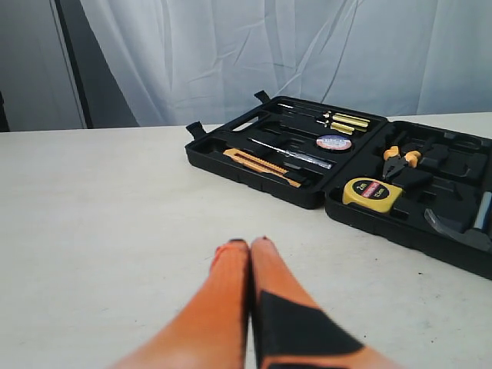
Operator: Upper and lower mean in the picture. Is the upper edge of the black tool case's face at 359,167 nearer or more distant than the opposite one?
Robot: more distant
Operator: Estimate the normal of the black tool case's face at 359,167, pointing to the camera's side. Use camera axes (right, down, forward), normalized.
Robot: (-0.01, -0.84, -0.54)
